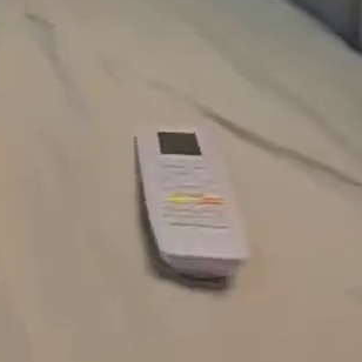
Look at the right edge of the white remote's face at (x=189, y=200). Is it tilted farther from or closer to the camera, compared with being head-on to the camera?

farther from the camera

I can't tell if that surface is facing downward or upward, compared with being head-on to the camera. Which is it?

upward

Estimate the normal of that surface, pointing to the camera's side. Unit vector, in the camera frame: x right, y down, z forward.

(0.13, -0.87, -0.48)

